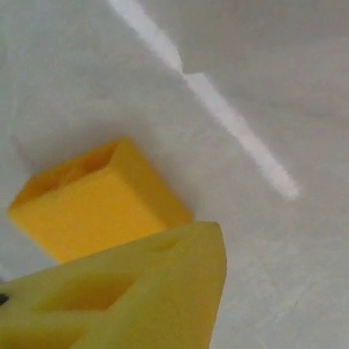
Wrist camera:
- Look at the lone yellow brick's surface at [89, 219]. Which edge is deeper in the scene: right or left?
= The left edge
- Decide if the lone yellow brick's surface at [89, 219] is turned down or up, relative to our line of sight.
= Down
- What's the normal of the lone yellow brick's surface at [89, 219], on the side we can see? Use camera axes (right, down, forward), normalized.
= x=-0.15, y=0.58, z=-0.80
